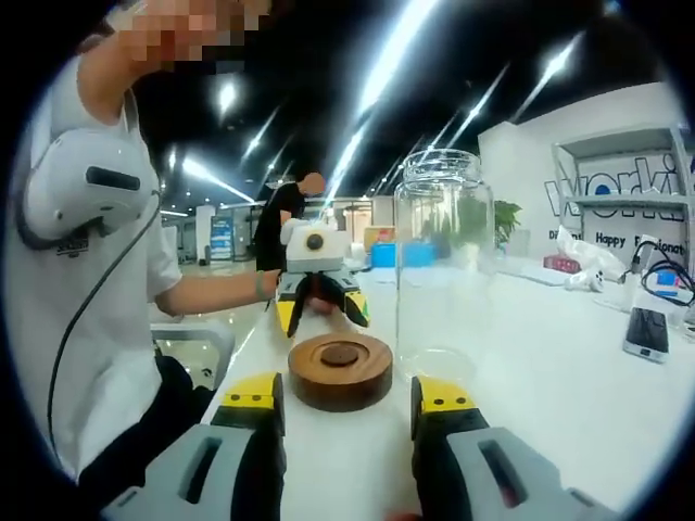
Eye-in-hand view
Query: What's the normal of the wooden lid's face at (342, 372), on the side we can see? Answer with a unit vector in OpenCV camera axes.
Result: (-0.06, -0.96, -0.28)
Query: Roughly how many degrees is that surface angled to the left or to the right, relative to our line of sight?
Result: Left by 6°.
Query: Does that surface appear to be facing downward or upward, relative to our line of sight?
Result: Up.
